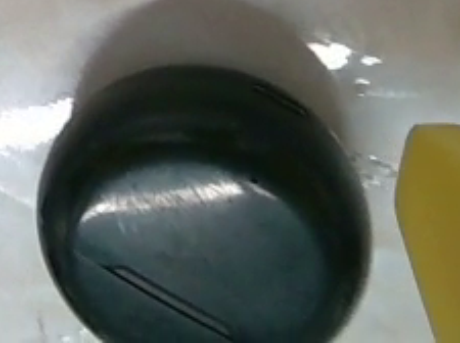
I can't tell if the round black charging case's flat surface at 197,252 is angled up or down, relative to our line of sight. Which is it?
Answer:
down
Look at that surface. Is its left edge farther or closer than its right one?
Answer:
farther
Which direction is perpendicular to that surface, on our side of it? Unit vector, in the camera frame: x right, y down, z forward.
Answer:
(-0.07, 0.54, -0.84)
